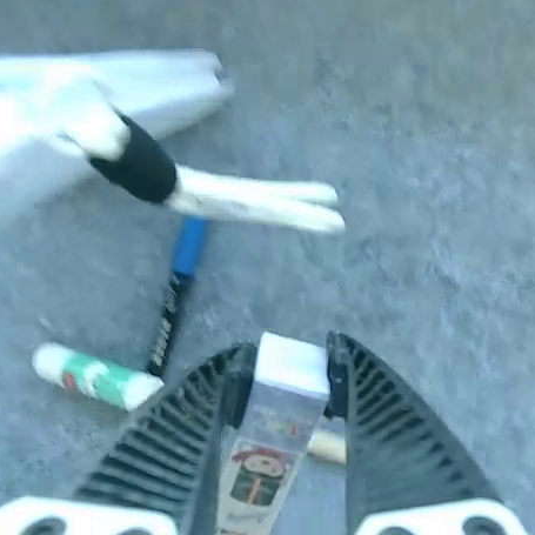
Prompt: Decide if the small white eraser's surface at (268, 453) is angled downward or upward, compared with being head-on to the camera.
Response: down

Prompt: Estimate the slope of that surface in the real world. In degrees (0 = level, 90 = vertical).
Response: 43 deg

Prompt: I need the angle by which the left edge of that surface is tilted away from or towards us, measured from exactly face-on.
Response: 7 deg away

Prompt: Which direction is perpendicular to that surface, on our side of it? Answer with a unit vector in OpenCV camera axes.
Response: x=-0.08, y=0.56, z=-0.82

